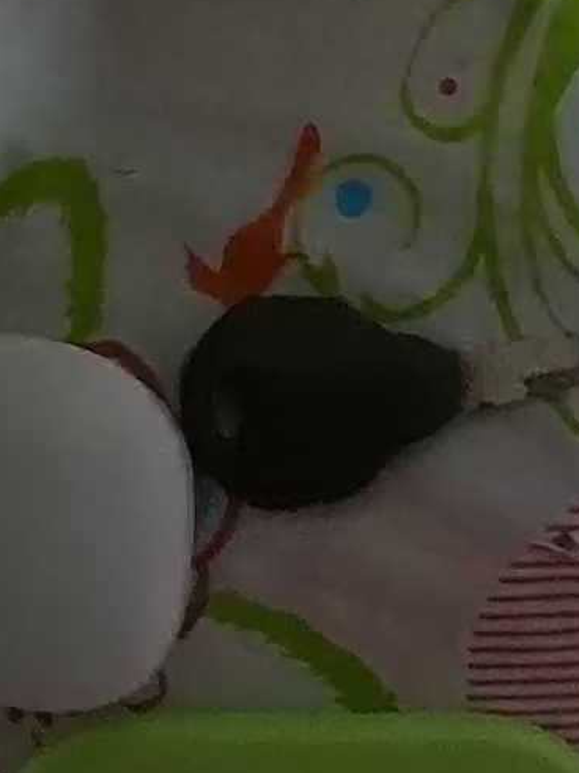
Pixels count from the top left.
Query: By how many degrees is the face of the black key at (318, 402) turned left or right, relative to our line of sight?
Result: 4° left
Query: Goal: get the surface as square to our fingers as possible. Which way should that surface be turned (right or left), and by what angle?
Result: Turn it 3° right
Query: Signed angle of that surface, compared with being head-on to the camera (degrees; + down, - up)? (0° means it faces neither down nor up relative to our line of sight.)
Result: 3
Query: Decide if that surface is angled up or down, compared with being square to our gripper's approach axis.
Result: Up
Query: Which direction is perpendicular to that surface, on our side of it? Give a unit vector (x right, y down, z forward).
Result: (-0.09, 0.03, -1.00)
